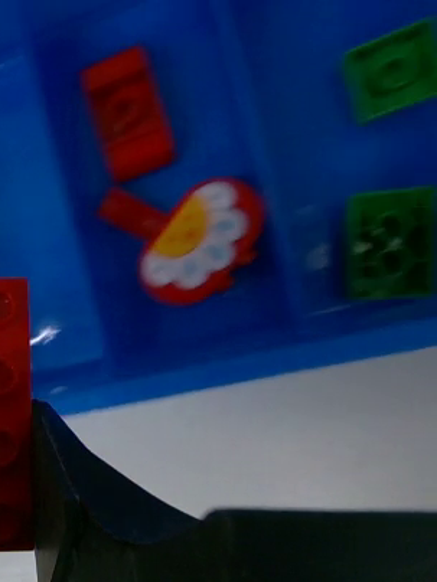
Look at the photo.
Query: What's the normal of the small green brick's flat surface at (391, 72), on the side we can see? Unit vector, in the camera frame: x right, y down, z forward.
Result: x=-0.17, y=0.03, z=-0.99
